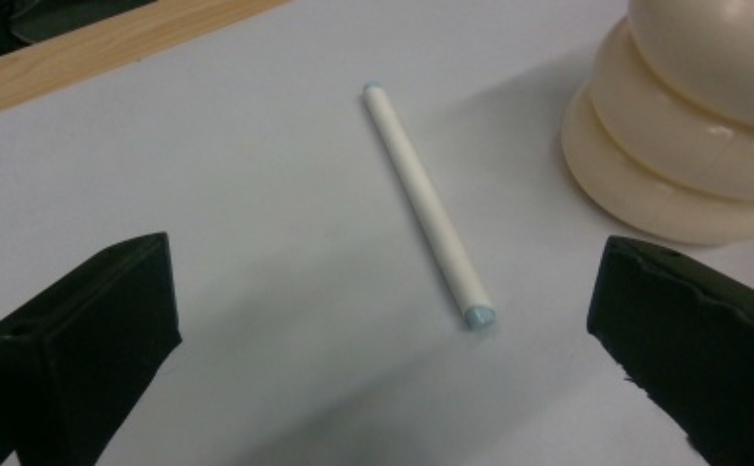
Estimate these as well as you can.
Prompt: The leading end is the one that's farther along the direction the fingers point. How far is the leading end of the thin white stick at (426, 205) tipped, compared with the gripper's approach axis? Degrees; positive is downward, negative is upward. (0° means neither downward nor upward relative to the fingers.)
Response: -40

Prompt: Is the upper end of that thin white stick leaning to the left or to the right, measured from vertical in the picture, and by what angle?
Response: left by 26°

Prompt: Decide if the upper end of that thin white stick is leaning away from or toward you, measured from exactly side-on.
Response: away

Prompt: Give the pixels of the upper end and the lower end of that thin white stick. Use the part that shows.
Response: (367, 85) and (485, 327)

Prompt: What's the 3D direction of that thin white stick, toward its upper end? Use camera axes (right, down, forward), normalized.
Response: (-0.32, -0.82, 0.48)

